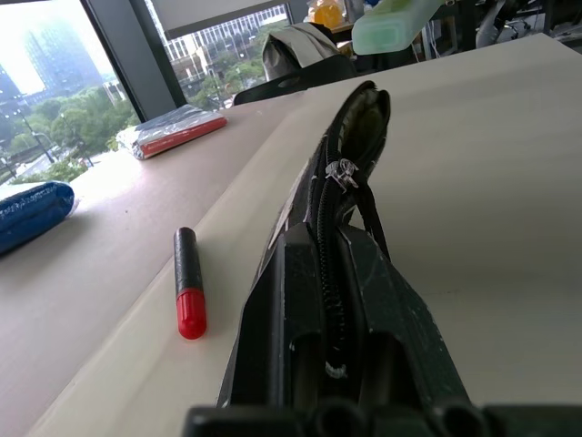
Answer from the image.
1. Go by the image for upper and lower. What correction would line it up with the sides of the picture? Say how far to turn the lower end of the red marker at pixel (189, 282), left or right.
Turn it 6° left
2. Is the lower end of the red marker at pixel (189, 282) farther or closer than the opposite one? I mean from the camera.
Closer
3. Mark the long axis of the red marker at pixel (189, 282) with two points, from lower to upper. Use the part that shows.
(195, 339) and (182, 227)
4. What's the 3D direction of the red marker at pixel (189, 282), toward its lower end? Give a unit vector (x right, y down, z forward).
(0.30, 0.44, -0.84)
